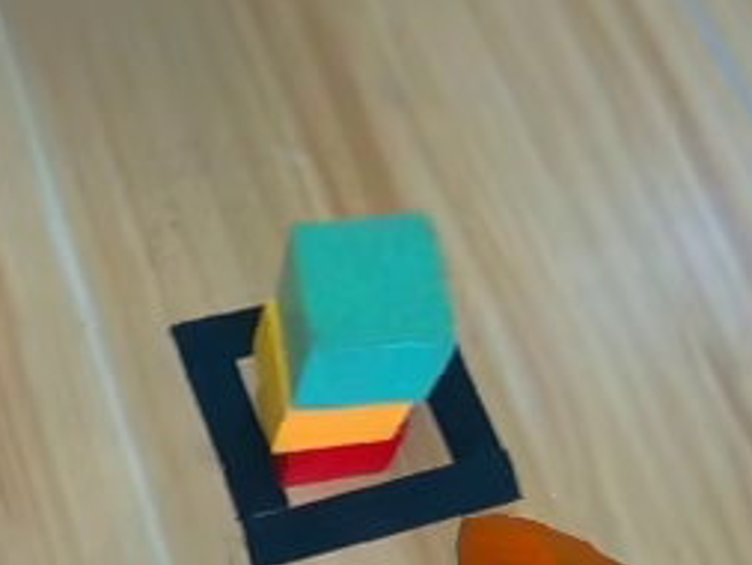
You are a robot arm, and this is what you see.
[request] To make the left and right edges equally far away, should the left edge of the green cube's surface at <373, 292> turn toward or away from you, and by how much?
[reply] Turn it away from me by 12 deg
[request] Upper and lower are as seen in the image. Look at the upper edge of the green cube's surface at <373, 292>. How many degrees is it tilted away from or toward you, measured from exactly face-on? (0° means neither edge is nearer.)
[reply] Away by 28 deg
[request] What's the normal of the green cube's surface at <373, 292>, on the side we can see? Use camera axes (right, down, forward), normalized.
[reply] [0.19, -0.48, -0.86]
